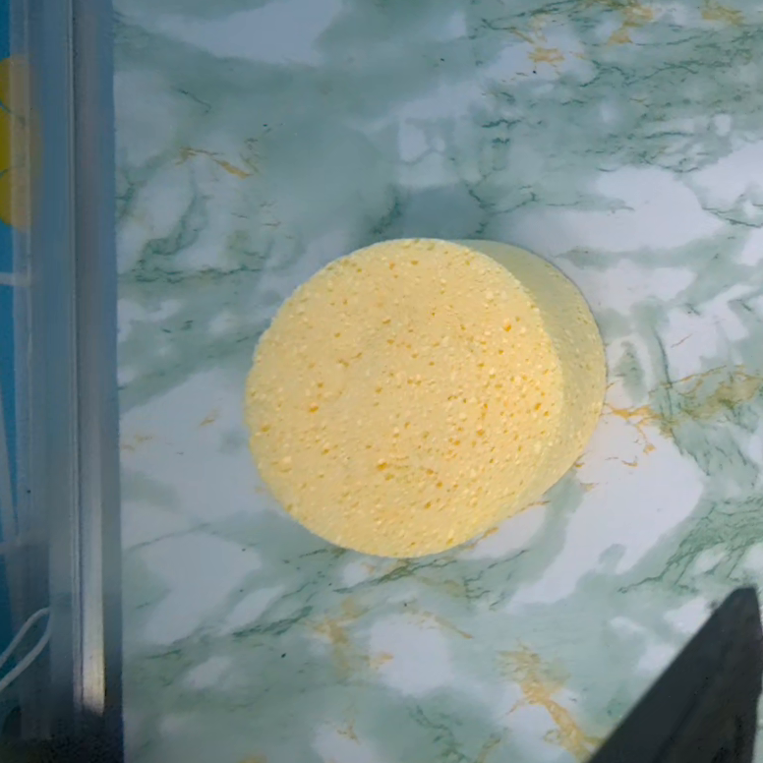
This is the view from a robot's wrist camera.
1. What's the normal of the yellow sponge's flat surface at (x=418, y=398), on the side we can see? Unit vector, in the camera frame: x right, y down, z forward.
(-0.56, 0.11, -0.82)
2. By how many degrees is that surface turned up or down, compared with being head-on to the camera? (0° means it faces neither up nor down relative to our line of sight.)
9° down
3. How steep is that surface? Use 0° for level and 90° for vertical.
1°
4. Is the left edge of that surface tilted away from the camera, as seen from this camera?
yes
